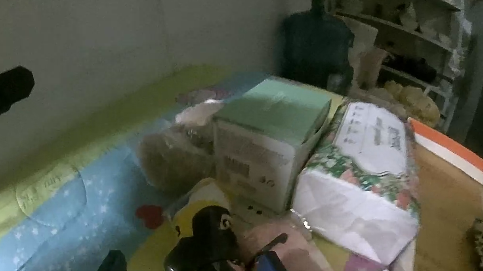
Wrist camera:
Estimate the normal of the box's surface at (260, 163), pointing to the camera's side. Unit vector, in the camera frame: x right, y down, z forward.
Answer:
[-0.51, 0.43, -0.75]
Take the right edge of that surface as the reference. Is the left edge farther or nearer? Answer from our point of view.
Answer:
farther
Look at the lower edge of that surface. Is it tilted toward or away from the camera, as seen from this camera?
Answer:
away from the camera
